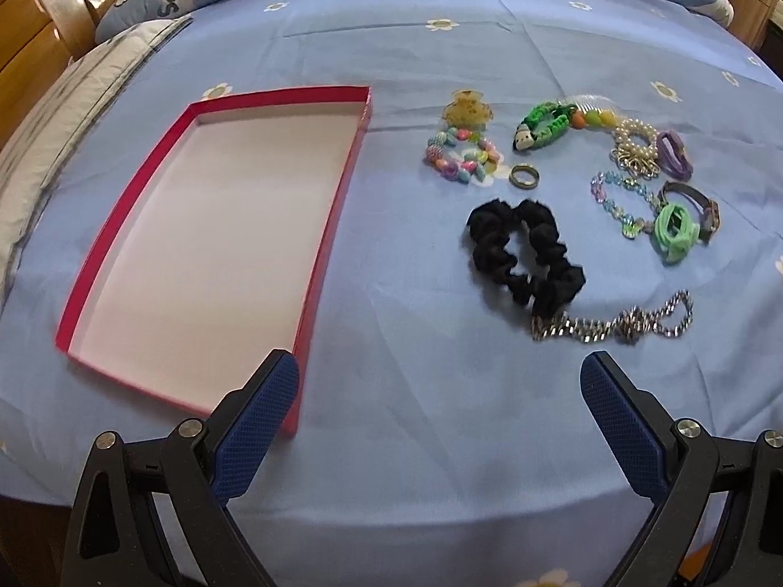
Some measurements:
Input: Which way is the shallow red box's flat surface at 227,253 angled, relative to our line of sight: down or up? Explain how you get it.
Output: Normal (right, down, forward): [-0.07, -0.46, -0.88]
Result: Up.
